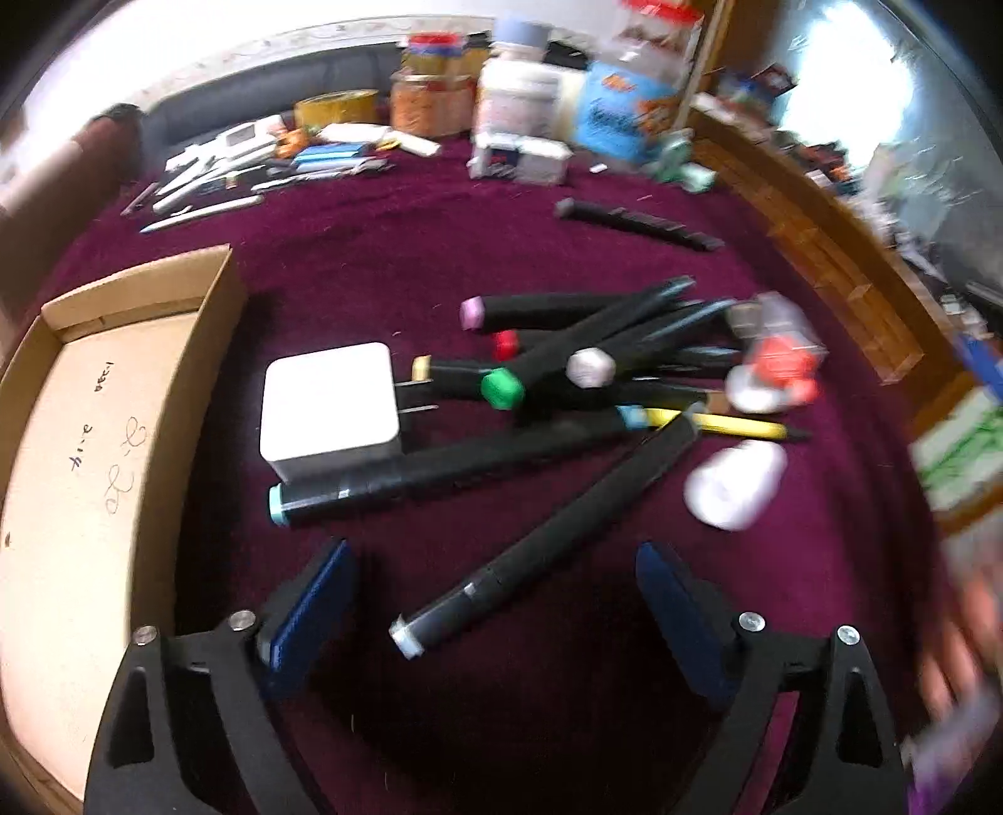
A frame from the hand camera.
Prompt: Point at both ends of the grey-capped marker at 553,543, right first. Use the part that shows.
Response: 696,422 and 397,647

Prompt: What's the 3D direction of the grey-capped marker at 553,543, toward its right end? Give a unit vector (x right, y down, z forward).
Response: x=0.80, y=-0.45, z=0.40

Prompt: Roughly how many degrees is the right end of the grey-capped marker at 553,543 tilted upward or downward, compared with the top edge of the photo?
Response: up by 37 deg

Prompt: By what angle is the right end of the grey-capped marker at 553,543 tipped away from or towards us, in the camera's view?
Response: away by 24 deg

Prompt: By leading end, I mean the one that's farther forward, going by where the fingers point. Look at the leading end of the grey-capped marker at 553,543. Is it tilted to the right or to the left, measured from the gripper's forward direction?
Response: right

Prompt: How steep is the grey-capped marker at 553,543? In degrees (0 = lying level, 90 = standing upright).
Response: 2 deg

